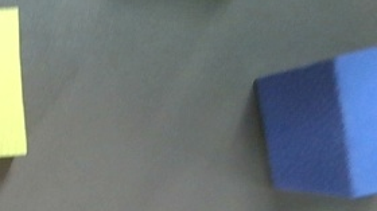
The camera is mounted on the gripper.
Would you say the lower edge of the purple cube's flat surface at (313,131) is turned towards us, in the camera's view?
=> no
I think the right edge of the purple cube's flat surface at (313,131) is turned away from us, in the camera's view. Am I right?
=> no
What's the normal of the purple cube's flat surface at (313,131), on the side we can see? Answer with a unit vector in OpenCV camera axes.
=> [-0.90, 0.19, -0.39]
